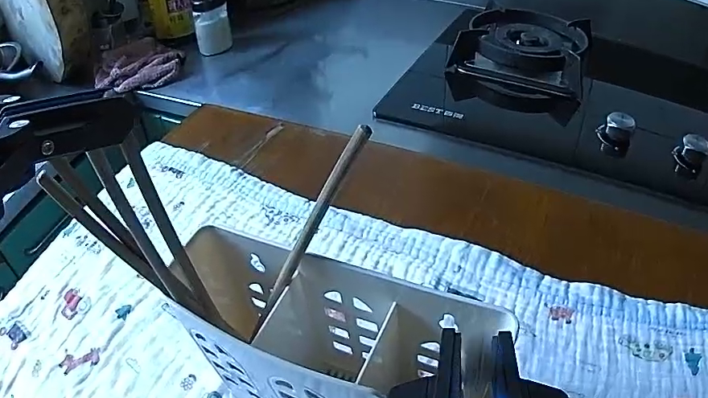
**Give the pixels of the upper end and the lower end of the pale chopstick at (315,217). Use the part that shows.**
(366,124) and (267,312)

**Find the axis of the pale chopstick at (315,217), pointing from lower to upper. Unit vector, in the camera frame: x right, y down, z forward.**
x=0.44, y=-0.75, z=-0.50

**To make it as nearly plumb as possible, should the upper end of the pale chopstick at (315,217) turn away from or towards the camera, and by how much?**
turn it 1 degree towards the camera

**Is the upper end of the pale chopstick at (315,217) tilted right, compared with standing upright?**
yep

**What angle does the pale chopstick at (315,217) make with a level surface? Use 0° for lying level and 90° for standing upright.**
59 degrees

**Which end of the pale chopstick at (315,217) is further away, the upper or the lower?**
the lower end

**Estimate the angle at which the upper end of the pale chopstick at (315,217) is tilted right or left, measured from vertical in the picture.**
28 degrees right

